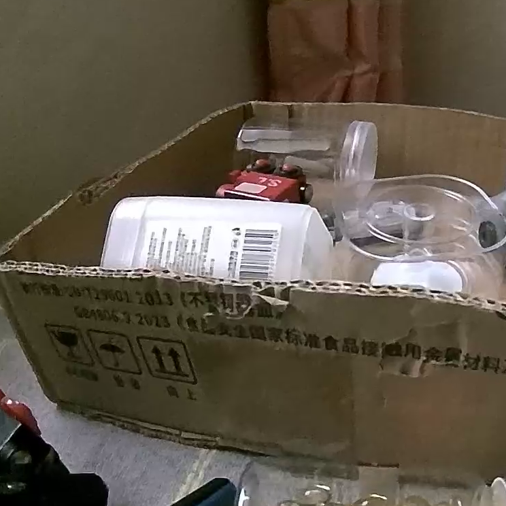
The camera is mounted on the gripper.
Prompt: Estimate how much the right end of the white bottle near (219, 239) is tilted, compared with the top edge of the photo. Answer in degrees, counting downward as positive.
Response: 5

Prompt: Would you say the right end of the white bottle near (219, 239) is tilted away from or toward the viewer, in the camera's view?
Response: Toward

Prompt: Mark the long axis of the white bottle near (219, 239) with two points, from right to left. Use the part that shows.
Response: (337, 251) and (103, 231)

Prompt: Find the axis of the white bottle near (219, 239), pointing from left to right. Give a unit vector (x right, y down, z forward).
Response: (0.94, 0.11, -0.31)

